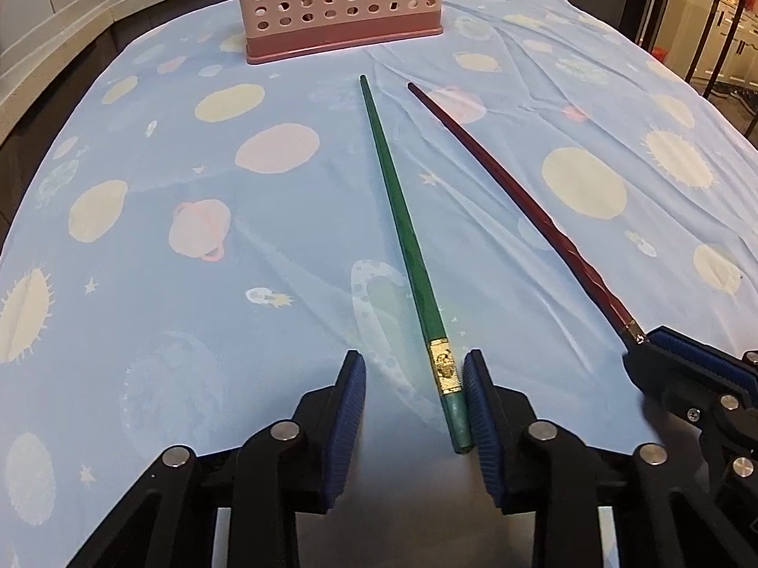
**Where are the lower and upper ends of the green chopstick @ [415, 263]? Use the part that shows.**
[468, 452] and [361, 75]

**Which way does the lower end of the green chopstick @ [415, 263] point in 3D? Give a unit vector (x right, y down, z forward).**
(0.17, 0.83, -0.53)

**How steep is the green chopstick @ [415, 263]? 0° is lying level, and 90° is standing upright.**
1 degree

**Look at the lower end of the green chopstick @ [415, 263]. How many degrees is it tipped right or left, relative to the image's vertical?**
16 degrees right

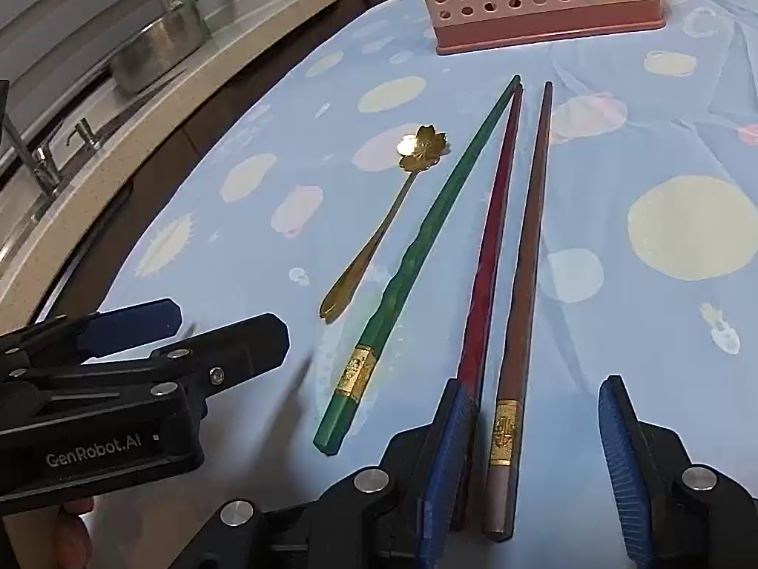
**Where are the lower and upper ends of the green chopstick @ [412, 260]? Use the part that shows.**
[323, 453] and [518, 75]

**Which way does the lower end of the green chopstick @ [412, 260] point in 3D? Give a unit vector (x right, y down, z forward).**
(-0.42, 0.77, -0.48)

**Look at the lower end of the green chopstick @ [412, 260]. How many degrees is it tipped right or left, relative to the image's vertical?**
27 degrees left

